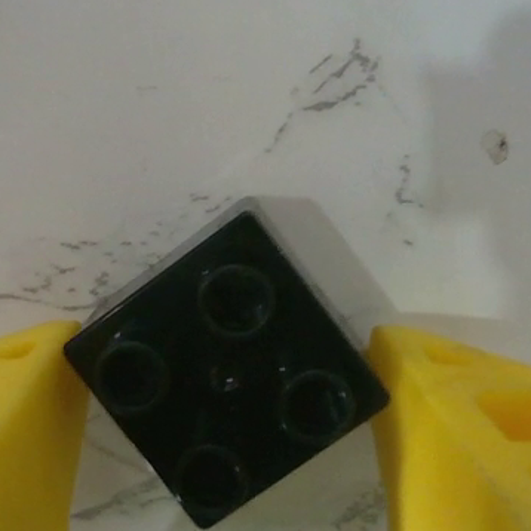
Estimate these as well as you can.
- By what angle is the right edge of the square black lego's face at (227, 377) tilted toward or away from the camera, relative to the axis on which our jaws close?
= 1 degree away from the camera.
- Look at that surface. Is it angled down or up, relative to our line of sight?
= Down.
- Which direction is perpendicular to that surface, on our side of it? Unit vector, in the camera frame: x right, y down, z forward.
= [0.07, 0.19, -0.98]
